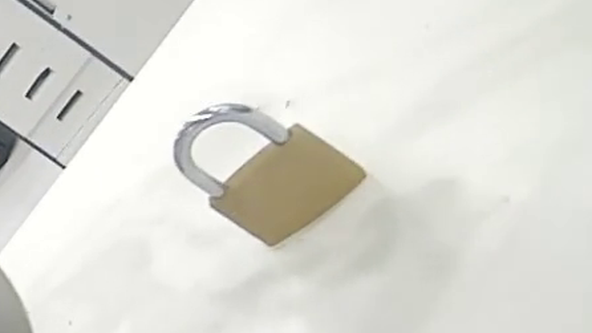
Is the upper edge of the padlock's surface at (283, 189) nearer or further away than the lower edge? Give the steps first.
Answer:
Normal (right, down, forward): (0.10, 0.43, -0.90)
Result: Nearer
